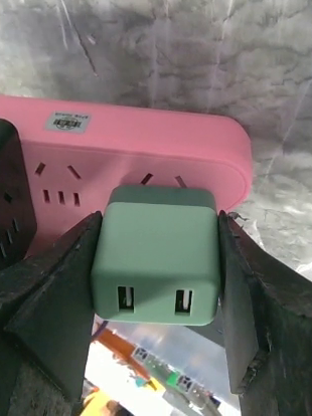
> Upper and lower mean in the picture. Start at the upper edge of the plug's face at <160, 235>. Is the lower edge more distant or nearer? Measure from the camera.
nearer
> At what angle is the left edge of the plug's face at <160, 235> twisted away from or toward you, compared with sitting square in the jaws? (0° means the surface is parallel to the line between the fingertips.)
toward by 2°
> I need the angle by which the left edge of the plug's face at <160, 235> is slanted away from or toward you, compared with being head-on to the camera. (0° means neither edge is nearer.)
0°
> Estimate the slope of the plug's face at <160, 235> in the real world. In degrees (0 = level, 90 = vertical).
78°
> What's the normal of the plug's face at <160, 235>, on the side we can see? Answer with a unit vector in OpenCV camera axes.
[-0.01, -0.70, -0.72]
